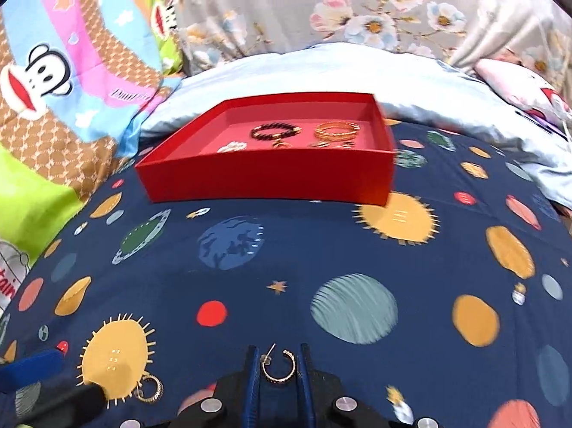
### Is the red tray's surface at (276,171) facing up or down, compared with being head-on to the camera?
Down.

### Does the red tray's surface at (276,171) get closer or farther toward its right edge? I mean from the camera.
Closer.

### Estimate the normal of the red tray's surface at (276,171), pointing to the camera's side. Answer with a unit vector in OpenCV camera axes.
x=-0.21, y=0.63, z=-0.75

